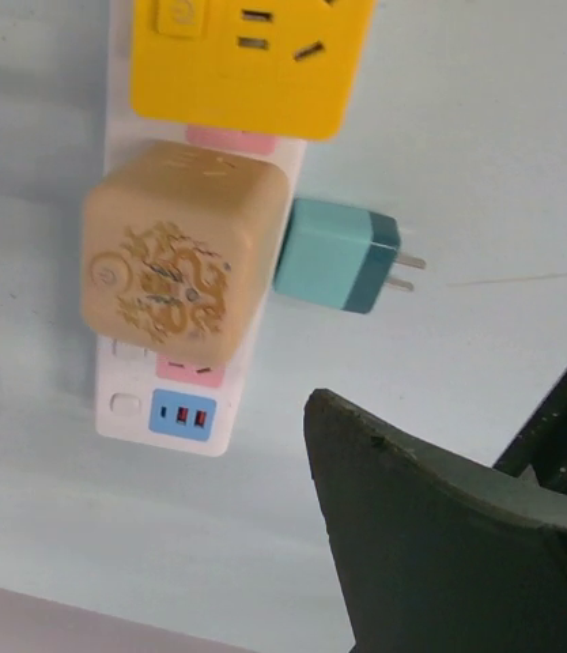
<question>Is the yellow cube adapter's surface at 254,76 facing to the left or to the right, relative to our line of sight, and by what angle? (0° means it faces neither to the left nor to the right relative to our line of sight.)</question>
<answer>left by 2°</answer>
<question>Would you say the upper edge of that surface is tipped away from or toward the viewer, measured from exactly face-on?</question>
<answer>toward</answer>
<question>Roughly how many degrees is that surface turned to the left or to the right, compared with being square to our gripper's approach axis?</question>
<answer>left by 11°</answer>
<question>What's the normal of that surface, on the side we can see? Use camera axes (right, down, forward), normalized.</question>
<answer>x=0.00, y=0.62, z=-0.79</answer>
